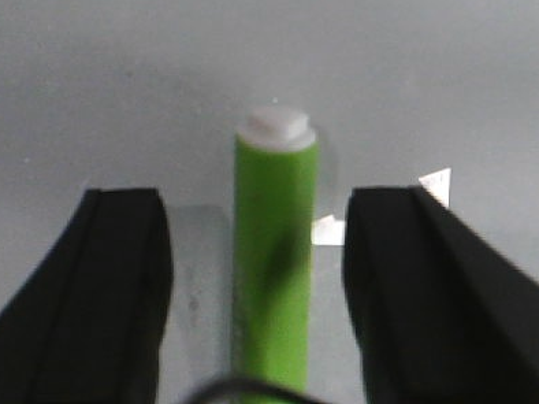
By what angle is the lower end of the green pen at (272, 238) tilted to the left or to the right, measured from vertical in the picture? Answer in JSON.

{"direction": "left", "degrees": 3}

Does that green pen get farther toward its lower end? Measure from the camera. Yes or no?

yes

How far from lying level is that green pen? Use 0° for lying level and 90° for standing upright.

3 degrees

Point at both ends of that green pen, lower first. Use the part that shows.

(265, 386) and (279, 106)

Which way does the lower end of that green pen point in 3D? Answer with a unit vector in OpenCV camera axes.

[-0.05, 0.90, 0.43]

